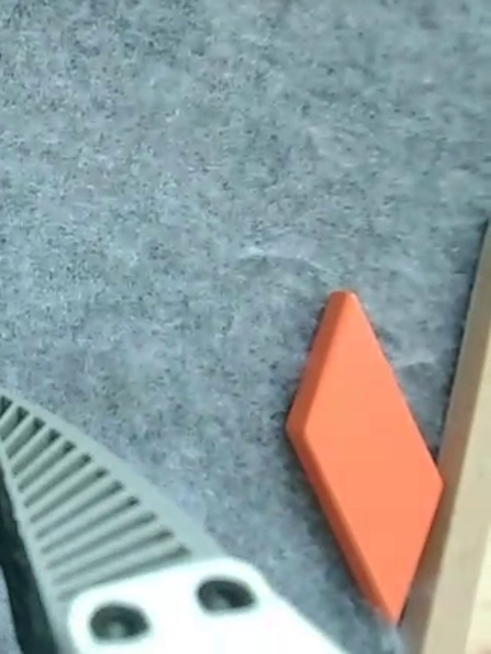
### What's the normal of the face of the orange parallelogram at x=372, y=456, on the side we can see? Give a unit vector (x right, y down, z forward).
[0.39, 0.00, -0.92]

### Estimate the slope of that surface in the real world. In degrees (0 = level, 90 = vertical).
3°

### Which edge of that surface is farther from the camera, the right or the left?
right

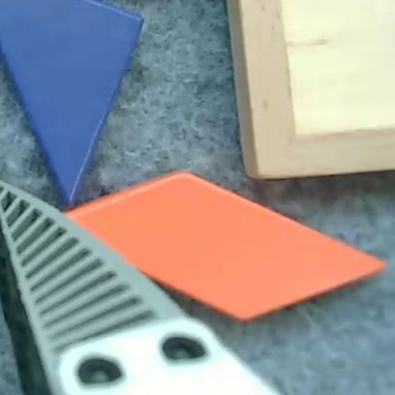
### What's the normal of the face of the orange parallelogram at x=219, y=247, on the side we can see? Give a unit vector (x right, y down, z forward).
[0.22, 0.06, -0.97]

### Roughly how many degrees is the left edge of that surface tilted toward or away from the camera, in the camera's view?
15° toward

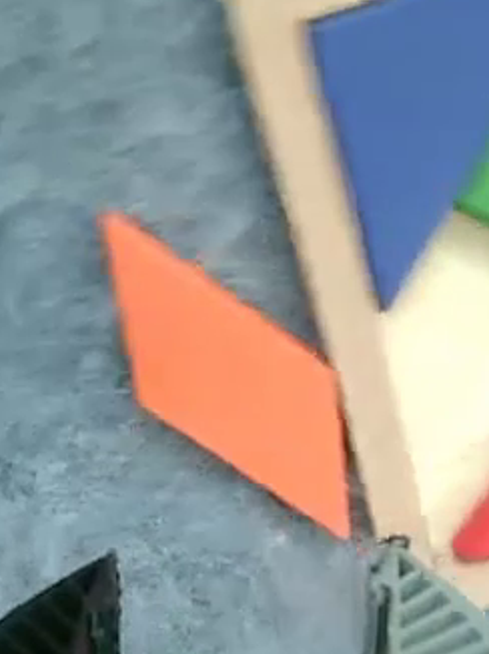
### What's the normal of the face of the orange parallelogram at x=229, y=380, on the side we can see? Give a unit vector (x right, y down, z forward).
[0.09, 0.21, -0.97]

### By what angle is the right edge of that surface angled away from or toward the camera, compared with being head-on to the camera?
5° away

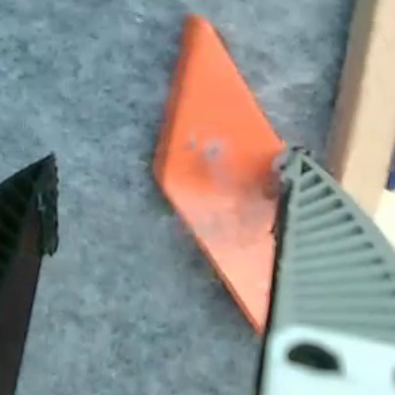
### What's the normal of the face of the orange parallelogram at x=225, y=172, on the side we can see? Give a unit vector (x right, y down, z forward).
[0.22, 0.41, -0.89]

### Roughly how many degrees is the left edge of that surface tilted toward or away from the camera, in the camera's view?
17° toward

